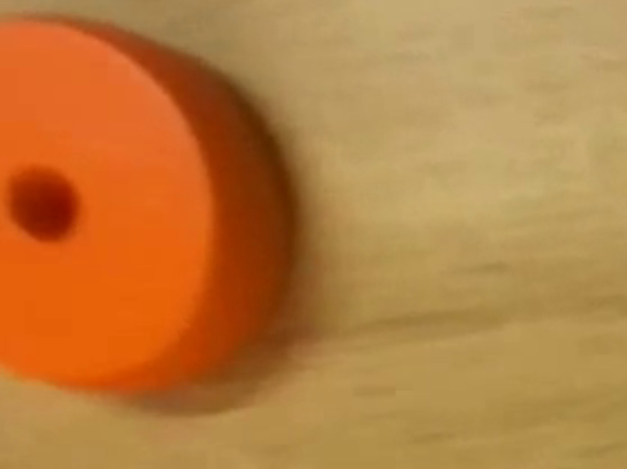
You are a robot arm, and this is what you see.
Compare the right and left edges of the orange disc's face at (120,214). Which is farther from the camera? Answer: left
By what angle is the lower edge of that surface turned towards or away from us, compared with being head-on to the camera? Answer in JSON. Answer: {"direction": "towards", "degrees": 3}
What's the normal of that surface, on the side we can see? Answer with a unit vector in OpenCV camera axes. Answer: x=-0.59, y=-0.05, z=-0.81
